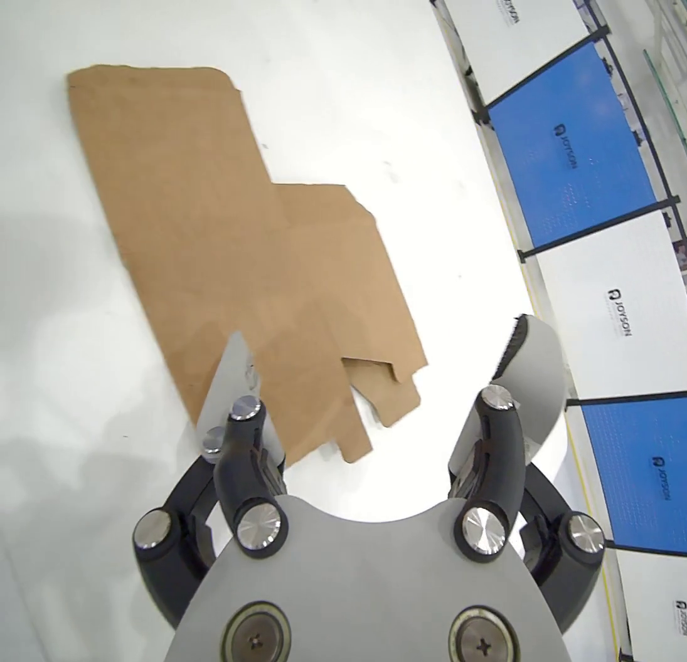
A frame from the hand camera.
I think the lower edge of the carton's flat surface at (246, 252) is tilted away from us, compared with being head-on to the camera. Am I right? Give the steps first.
Normal (right, down, forward): (0.60, -0.22, -0.77)
Result: Nope
